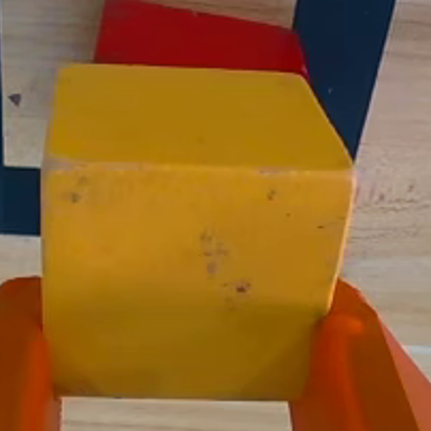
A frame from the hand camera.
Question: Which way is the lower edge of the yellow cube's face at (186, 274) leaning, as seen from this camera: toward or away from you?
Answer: Away

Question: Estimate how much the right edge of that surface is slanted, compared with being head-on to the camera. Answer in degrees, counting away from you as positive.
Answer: 5

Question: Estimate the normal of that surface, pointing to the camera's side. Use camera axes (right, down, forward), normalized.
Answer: (0.10, 0.49, -0.87)

